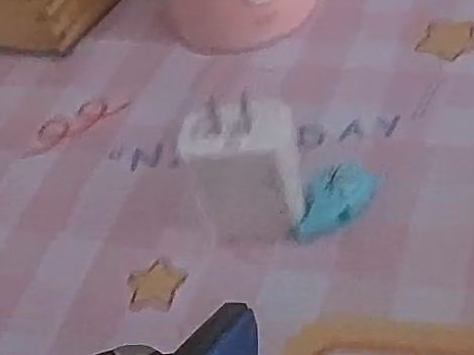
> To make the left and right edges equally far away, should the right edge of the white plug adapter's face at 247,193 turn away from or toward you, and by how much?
Turn it 10 degrees away from me
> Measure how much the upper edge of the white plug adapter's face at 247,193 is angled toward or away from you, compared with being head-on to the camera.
45 degrees toward
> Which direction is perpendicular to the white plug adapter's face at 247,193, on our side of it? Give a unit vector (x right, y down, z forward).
[-0.14, 0.68, -0.72]
